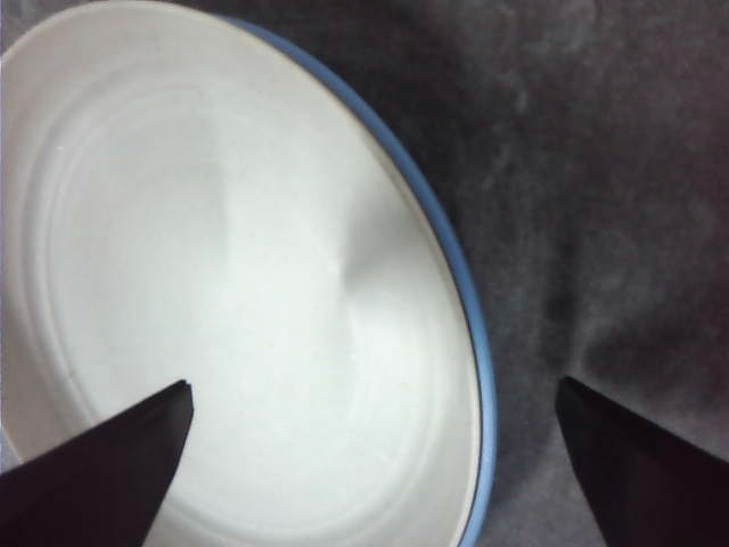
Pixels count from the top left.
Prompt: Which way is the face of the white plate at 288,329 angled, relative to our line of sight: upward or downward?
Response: downward

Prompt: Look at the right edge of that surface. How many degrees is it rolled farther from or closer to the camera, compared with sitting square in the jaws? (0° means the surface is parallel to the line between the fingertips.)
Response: 29 degrees closer to the camera

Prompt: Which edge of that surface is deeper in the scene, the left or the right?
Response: the left edge

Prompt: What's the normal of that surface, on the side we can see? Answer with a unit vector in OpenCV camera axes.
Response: [-0.50, 0.24, -0.83]

